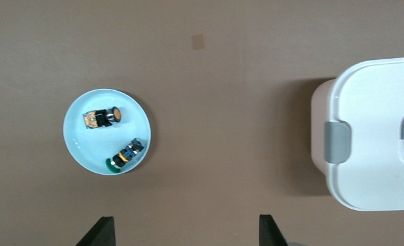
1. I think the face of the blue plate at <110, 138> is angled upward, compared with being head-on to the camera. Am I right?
No.
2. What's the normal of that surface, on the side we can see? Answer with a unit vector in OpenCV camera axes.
[-0.04, 0.14, -0.99]
